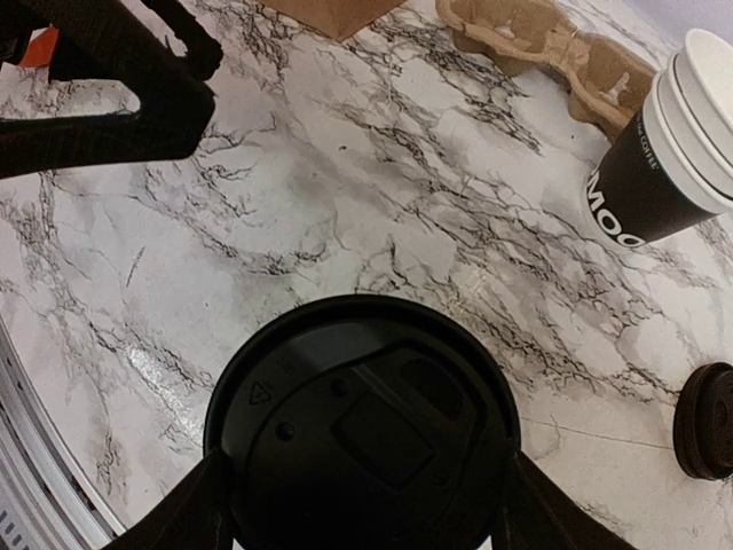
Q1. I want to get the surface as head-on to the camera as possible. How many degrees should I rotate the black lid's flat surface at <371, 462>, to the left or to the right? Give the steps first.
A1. Normal (right, down, forward): [-0.02, -0.29, -0.96]
Result: 0°

